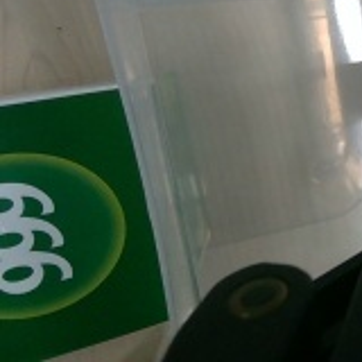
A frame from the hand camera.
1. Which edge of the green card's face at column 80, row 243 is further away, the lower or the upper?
the lower edge
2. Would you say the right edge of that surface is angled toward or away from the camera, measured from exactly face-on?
toward the camera
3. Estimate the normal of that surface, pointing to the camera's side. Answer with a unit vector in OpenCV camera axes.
x=-0.11, y=0.27, z=-0.96
